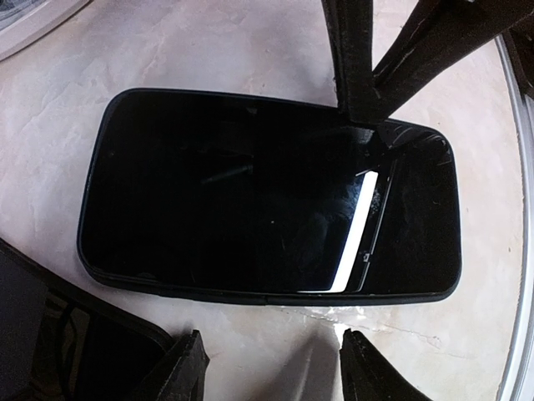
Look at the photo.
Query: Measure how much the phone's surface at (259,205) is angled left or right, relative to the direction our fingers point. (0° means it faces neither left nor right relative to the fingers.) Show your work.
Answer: Normal (right, down, forward): [0.10, -0.27, -0.96]
Fingers: [0.00, -0.44, 0.90]
Result: 9 degrees right.
